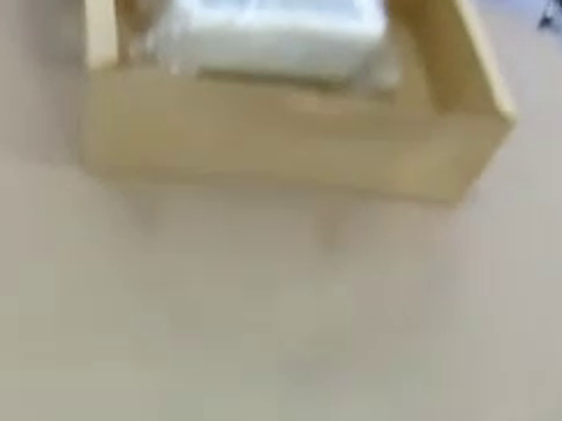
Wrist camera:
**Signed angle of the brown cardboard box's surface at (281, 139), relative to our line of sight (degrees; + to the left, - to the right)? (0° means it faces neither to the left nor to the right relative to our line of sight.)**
-7

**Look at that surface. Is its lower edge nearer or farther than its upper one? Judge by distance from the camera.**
farther

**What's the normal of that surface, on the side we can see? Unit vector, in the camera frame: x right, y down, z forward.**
[0.07, 0.79, -0.61]

